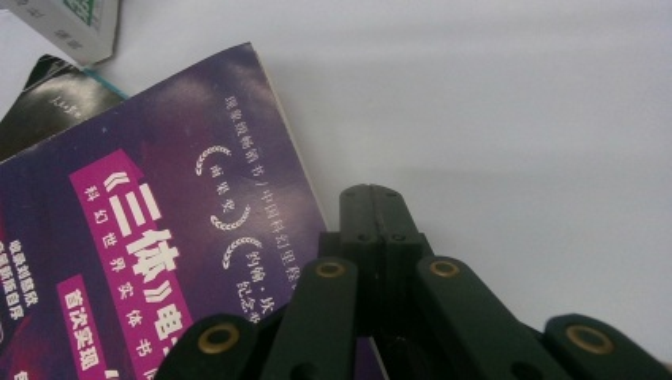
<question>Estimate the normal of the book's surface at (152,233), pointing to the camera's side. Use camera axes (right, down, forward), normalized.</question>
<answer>(-0.16, -0.21, -0.96)</answer>
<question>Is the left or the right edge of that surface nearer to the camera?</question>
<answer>right</answer>
